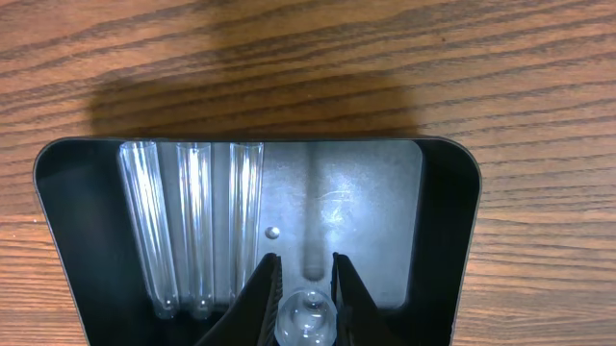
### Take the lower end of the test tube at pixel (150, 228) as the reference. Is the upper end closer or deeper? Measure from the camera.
Closer.

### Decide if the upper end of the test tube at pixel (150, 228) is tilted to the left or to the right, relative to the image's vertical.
To the left.

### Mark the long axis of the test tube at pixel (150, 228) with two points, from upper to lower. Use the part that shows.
(136, 141) and (166, 319)

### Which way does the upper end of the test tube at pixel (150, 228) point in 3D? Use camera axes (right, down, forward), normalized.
(0.02, -0.94, -0.33)

